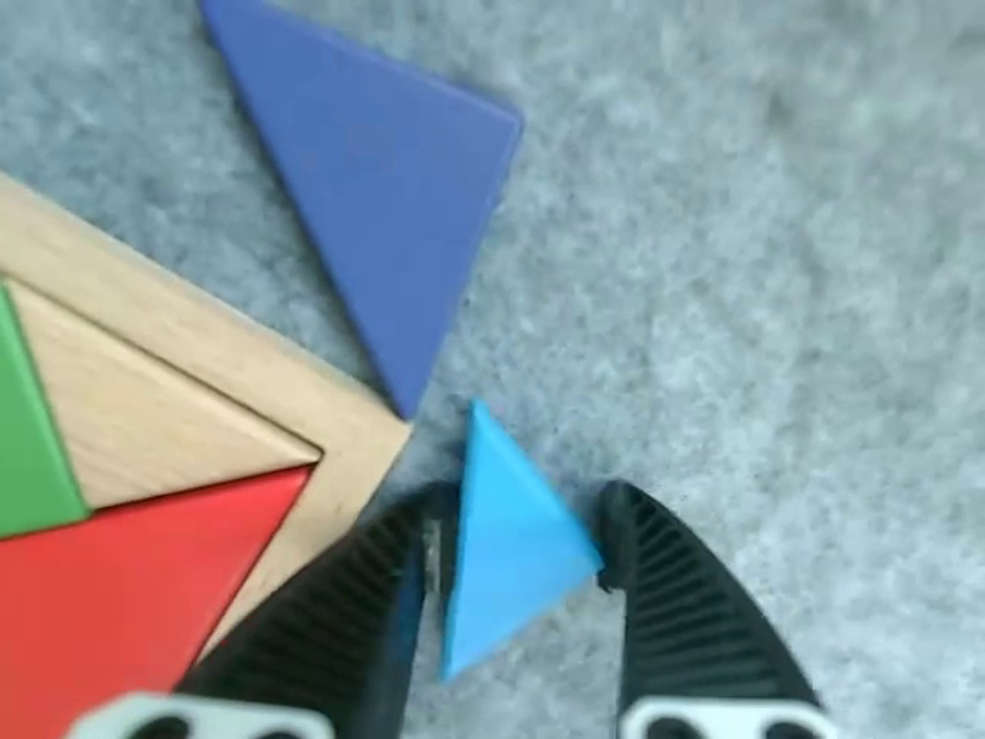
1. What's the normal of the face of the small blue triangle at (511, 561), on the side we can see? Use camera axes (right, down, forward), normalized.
x=0.07, y=0.14, z=-0.99
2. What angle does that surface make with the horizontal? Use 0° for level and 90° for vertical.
4 degrees.
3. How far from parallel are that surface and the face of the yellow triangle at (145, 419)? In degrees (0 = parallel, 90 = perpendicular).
3 degrees.
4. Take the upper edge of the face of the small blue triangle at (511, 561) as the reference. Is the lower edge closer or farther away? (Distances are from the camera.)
Farther away.
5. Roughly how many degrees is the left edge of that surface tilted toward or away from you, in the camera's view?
6 degrees toward me.
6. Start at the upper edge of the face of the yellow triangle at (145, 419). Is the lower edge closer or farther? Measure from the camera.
Farther.
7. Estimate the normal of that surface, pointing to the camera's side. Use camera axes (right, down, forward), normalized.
x=0.08, y=0.20, z=-0.98
